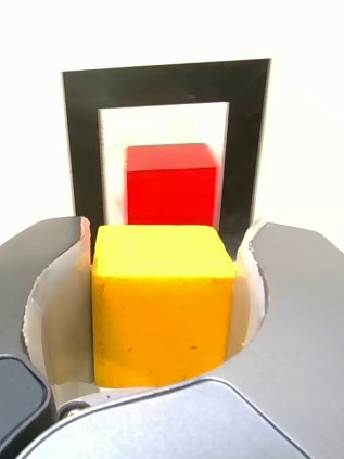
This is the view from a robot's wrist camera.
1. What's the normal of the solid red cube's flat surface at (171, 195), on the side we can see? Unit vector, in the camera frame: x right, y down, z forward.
x=0.14, y=0.42, z=-0.90
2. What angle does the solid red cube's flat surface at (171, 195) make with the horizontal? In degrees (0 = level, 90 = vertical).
2 deg.
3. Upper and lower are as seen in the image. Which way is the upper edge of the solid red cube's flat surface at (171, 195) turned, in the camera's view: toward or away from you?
Toward.
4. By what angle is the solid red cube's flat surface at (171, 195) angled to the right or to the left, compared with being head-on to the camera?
Right by 9 deg.
